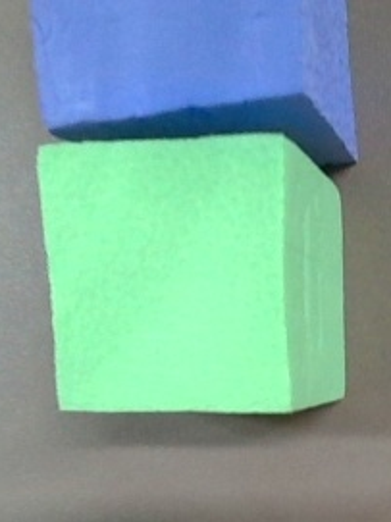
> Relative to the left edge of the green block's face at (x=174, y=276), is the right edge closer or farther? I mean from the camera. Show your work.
Normal (right, down, forward): (-0.38, -0.12, -0.92)
Result: Closer.
